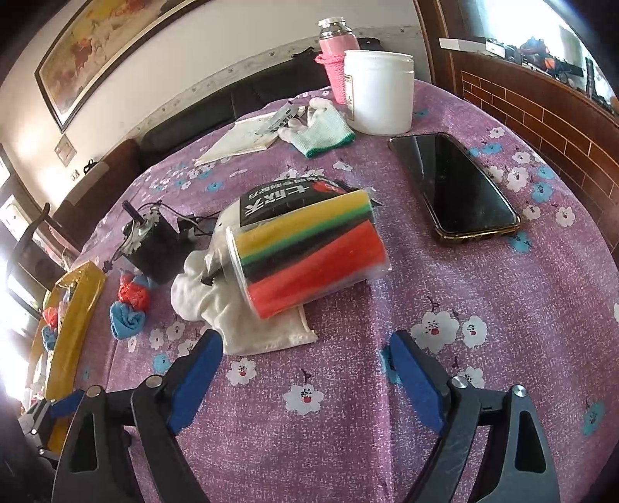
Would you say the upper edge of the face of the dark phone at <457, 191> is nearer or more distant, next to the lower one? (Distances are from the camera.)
more distant
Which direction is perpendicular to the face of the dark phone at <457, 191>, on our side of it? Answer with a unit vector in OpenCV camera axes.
[-0.29, -0.62, -0.73]
